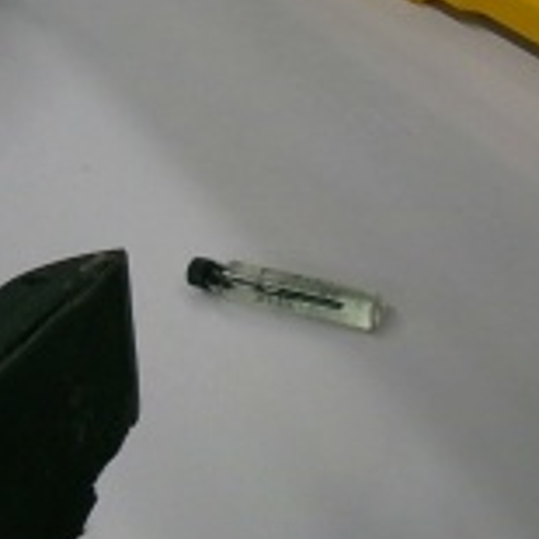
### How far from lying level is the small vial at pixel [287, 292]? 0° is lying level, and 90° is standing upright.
2 deg

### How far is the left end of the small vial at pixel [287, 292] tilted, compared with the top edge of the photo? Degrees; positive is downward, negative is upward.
-14

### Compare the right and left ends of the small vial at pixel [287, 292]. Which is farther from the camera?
Left

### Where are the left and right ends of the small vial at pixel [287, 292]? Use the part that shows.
[188, 267] and [383, 315]

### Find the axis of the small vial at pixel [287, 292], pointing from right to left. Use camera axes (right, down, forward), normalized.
x=-0.90, y=-0.23, z=0.37

